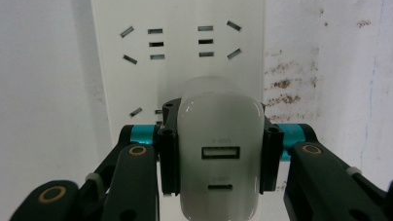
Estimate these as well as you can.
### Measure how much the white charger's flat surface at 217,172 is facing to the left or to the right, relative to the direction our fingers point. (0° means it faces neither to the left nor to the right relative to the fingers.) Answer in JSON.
{"direction": "left", "degrees": 2}

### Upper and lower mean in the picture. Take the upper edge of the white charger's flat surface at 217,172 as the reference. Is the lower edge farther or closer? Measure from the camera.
Farther

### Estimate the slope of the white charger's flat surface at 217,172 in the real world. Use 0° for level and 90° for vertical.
1 deg

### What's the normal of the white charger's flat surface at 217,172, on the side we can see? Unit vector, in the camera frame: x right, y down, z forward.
x=0.01, y=0.26, z=-0.97

